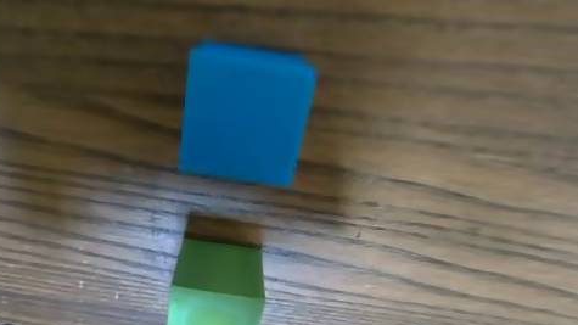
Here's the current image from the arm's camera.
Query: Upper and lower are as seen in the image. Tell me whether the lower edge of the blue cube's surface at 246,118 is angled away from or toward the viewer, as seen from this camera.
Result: Away
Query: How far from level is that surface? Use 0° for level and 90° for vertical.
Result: 2 deg
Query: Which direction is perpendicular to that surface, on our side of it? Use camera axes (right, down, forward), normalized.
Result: (0.09, 0.28, -0.96)
